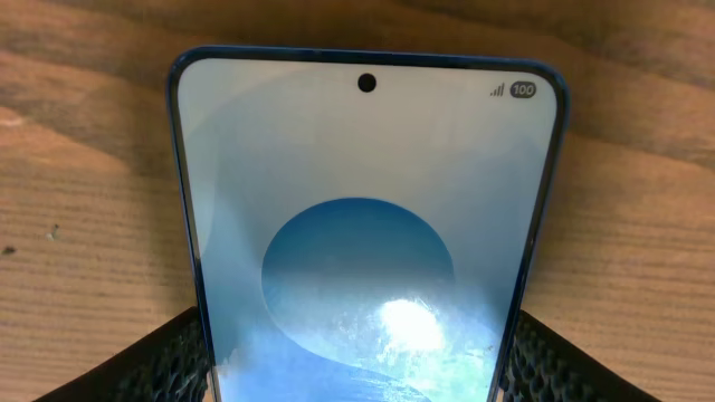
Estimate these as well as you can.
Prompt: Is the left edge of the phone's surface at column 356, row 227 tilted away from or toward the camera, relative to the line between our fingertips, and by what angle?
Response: 0°

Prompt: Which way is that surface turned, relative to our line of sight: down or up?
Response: down

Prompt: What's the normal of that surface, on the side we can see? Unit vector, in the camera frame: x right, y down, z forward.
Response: (-0.01, 0.34, -0.94)

